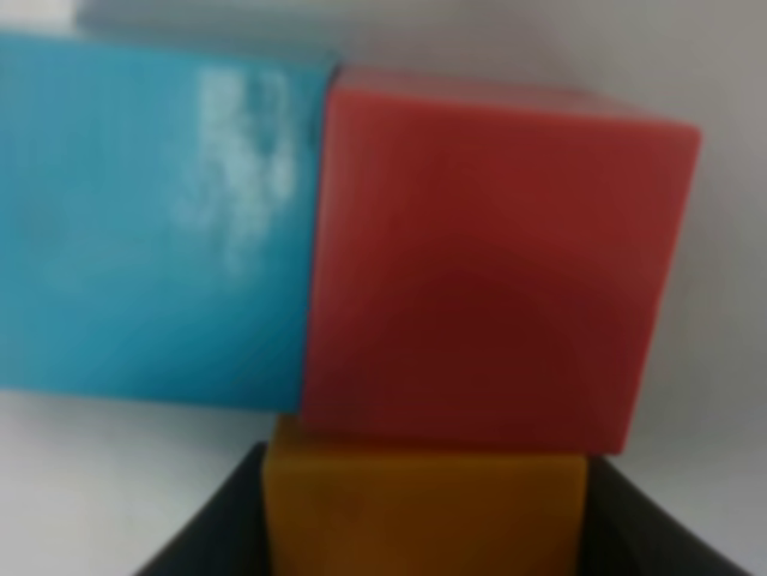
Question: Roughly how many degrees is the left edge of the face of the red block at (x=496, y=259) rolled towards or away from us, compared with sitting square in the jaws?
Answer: away by 1°

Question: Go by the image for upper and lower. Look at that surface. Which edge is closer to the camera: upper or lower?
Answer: upper

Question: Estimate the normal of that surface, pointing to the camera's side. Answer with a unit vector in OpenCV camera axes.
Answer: x=0.01, y=0.33, z=-0.94

